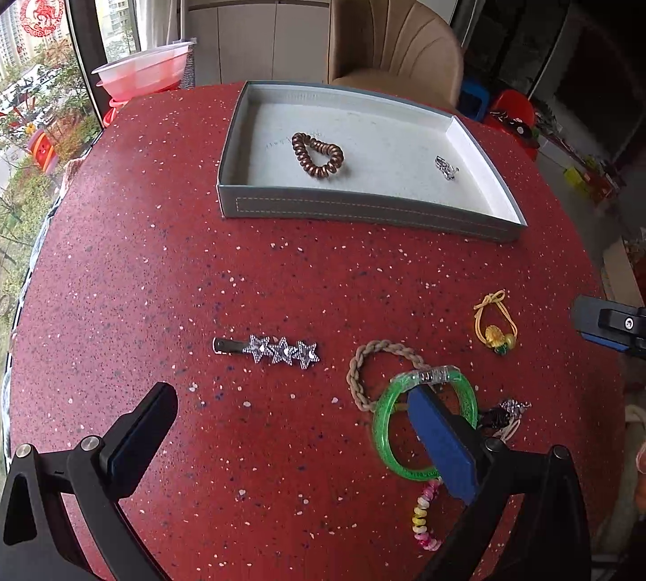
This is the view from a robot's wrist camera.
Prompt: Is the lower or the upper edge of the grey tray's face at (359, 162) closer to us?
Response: lower

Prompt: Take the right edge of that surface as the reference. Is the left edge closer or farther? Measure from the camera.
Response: closer

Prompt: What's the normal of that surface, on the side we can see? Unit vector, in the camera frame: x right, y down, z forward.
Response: x=0.18, y=-0.43, z=-0.88

